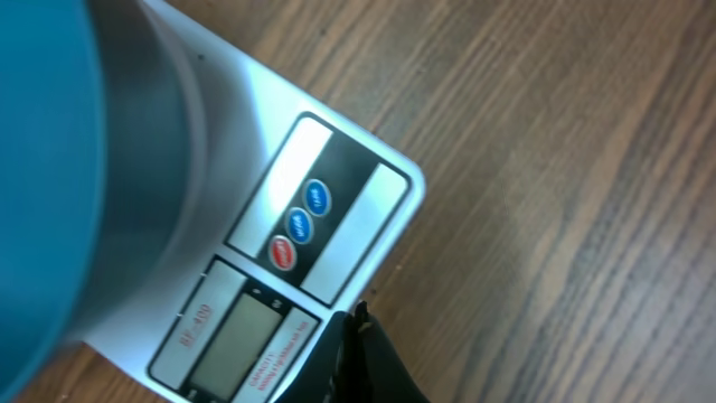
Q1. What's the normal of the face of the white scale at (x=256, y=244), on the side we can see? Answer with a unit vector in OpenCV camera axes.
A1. x=-0.04, y=0.11, z=-0.99

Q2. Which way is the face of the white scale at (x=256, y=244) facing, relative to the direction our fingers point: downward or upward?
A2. up

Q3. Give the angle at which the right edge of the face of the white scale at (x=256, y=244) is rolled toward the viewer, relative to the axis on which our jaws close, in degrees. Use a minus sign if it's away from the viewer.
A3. 2

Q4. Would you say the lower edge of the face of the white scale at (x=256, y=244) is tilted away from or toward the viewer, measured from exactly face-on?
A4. away

